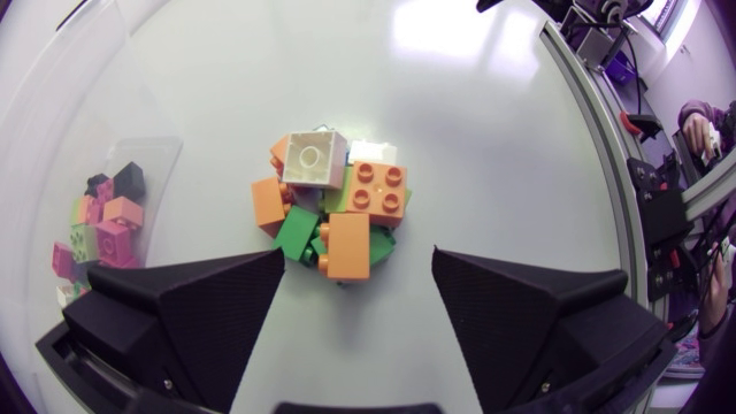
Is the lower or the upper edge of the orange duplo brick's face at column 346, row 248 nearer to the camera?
lower
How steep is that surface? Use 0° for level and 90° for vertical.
1°
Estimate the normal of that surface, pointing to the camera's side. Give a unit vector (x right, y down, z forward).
[0.04, -0.34, -0.94]
